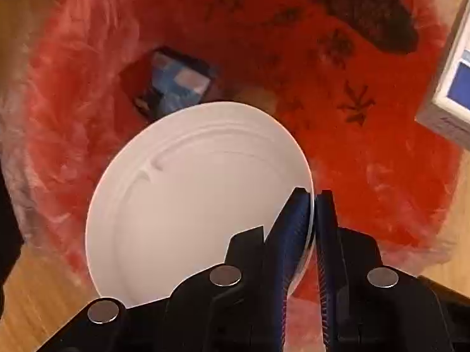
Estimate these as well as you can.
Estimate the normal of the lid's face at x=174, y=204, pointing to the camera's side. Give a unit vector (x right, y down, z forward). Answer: [-0.14, -0.40, -0.91]
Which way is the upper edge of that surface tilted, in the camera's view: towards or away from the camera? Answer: away
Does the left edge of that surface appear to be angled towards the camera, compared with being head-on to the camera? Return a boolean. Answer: false
